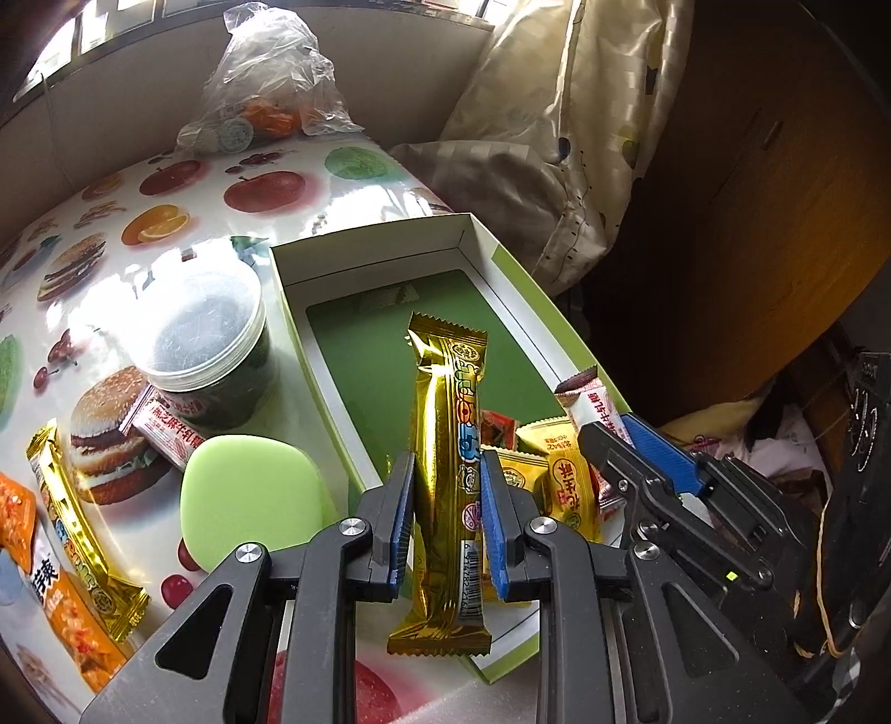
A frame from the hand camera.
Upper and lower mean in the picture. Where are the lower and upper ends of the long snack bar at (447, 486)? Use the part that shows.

(446, 656) and (448, 312)

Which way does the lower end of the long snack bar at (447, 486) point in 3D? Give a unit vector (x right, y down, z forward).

[0.00, 0.86, -0.52]

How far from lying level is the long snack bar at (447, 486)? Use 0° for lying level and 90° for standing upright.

3°

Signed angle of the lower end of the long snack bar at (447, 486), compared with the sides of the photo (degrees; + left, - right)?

0

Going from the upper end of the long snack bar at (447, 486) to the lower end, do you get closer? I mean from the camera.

yep

